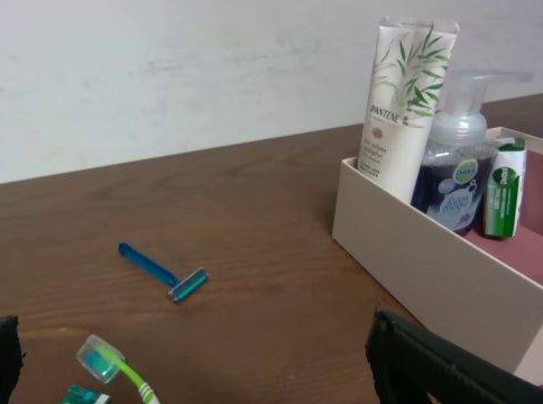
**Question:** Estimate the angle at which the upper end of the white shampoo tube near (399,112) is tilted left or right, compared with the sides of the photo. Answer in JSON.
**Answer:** {"direction": "right", "degrees": 13}

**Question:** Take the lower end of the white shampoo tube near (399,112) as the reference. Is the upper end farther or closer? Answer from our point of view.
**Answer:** Closer

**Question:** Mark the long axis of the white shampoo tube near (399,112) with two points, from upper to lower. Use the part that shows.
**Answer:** (421,15) and (380,197)

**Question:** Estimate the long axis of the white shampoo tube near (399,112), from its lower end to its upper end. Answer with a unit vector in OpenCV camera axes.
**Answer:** [0.06, -0.89, -0.46]

